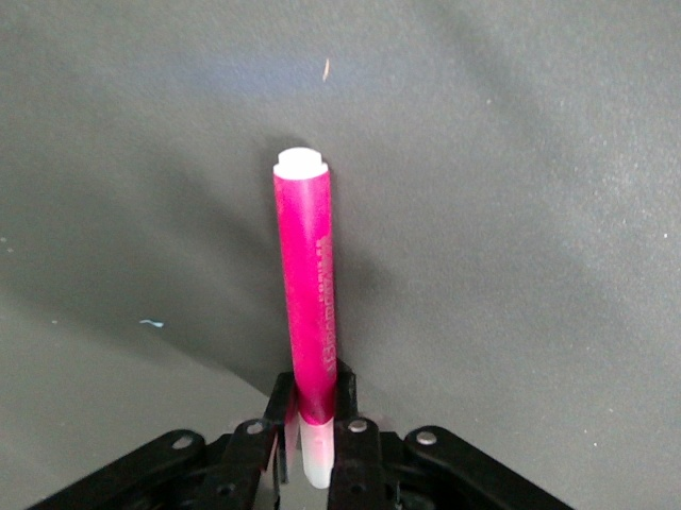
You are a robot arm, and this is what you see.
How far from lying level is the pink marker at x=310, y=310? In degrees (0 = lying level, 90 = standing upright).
3 degrees
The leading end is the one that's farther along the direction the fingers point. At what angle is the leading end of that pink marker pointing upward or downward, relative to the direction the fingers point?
downward by 67 degrees
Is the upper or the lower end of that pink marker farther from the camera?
the lower end
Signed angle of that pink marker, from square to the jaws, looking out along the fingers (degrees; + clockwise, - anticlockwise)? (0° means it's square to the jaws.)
0
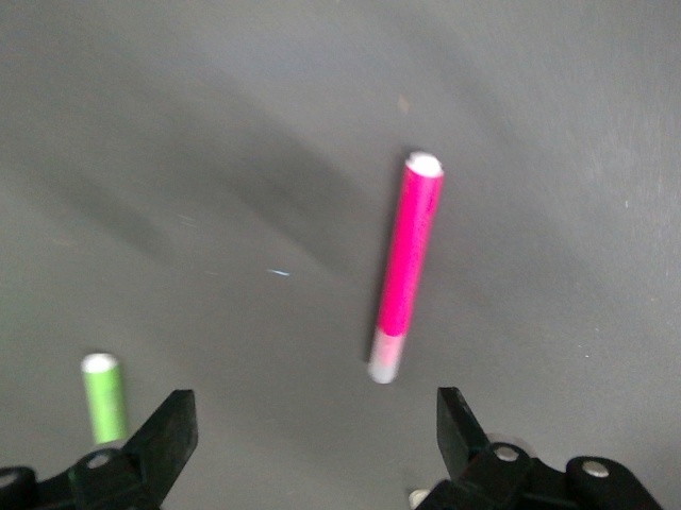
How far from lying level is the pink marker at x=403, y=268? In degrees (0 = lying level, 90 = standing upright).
2 degrees
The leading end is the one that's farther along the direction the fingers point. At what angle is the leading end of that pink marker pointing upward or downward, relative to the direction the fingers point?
downward by 64 degrees
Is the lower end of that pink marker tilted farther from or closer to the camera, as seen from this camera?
farther from the camera
